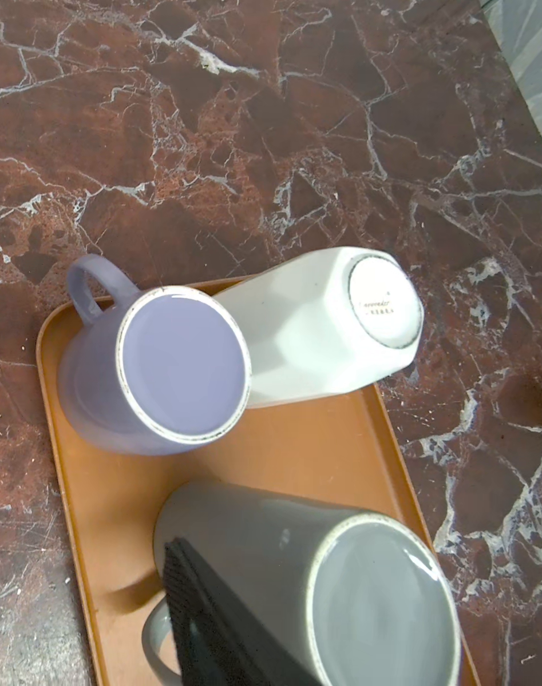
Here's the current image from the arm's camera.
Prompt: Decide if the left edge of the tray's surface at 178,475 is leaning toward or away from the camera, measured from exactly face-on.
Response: Toward the camera

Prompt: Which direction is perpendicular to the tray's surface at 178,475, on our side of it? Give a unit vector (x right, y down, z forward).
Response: x=0.67, y=-0.22, z=-0.71

